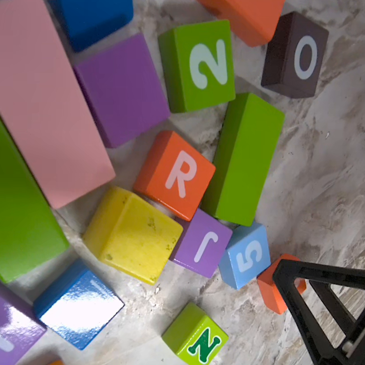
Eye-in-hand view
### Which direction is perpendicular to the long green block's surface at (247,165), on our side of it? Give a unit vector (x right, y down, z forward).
x=0.51, y=0.13, z=-0.85

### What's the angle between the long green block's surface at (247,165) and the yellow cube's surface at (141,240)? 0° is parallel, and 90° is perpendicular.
1°

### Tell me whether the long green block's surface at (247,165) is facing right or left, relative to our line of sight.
right

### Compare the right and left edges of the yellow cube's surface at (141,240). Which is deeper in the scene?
the right edge

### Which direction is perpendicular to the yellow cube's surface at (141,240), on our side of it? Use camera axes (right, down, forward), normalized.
x=0.52, y=0.11, z=-0.85

